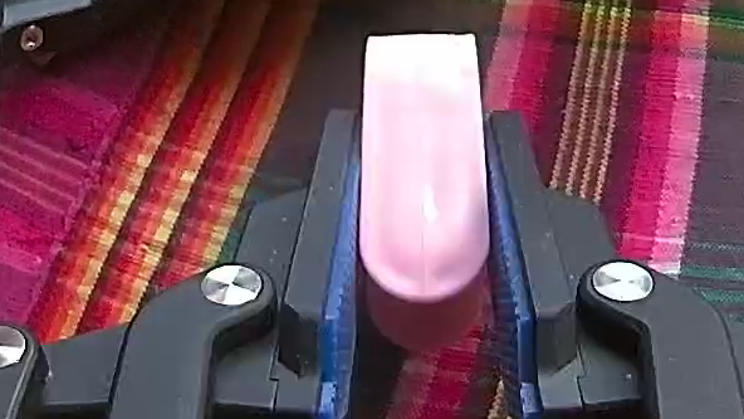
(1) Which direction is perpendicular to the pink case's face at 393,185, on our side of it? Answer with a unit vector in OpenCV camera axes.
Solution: [-0.14, -0.41, -0.90]
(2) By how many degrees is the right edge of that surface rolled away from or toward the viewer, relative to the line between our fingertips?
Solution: toward by 6 degrees
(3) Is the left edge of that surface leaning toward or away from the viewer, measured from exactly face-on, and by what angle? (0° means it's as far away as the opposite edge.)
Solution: away by 8 degrees
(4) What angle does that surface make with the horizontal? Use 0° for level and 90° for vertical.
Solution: 5 degrees
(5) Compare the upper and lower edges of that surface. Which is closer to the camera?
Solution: lower
